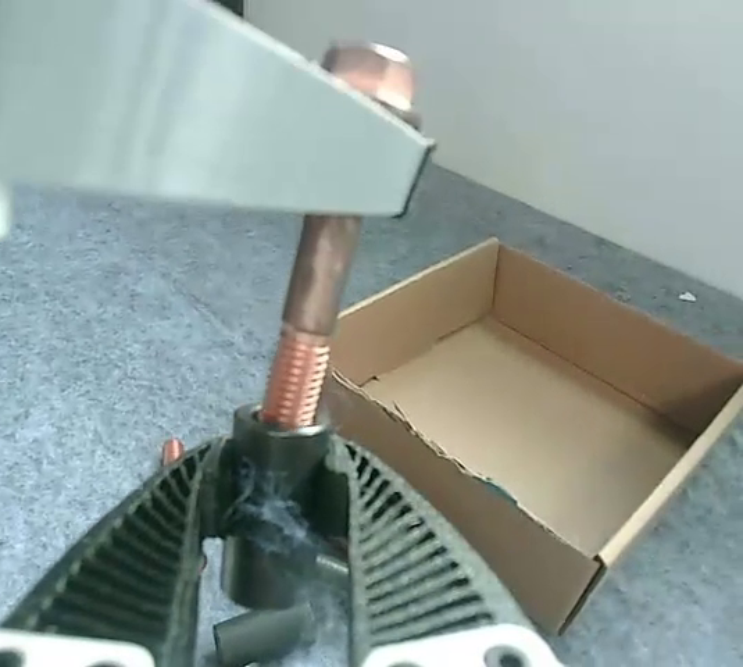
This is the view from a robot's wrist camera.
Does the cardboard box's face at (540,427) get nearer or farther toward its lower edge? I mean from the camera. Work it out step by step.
Normal (right, down, forward): (0.11, -0.77, -0.63)
Result: nearer

